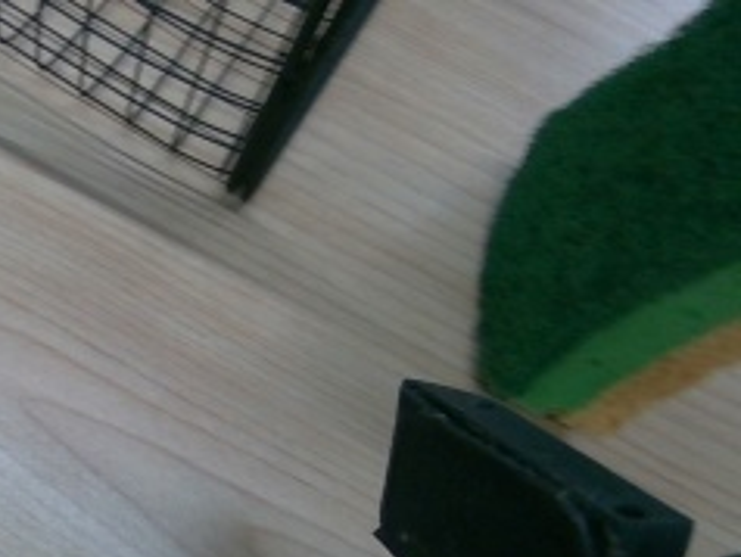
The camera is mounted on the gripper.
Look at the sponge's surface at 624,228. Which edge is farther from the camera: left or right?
left
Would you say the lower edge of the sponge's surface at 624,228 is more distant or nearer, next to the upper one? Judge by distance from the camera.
nearer
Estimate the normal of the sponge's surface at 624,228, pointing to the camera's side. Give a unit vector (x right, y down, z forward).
(-0.86, -0.36, -0.37)
